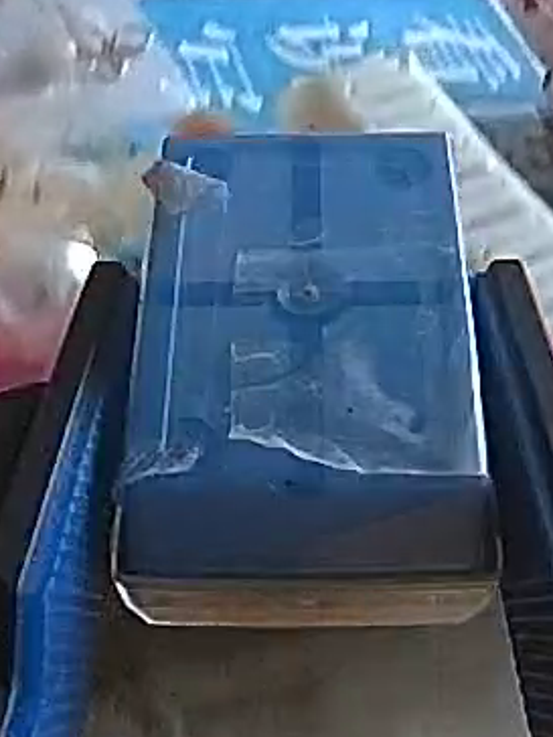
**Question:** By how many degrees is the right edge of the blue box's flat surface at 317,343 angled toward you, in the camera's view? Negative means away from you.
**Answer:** -6

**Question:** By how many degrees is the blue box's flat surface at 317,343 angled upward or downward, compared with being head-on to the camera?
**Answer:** Upward by 35 degrees.

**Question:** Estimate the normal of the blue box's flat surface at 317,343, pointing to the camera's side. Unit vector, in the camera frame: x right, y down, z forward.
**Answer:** (0.06, -0.56, -0.83)

